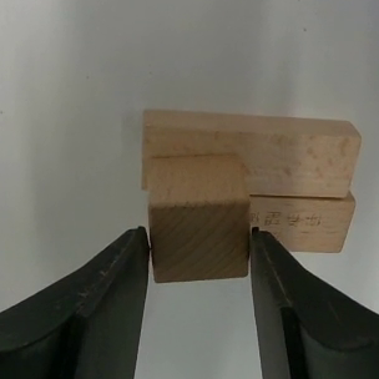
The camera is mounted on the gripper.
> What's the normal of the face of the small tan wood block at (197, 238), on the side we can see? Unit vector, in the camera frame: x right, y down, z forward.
[0.00, 0.51, -0.86]
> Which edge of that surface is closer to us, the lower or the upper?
Upper
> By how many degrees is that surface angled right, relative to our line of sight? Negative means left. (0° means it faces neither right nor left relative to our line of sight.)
1
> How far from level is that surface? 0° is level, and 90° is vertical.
3 deg
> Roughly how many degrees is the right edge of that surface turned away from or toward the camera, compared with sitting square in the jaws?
3 deg away
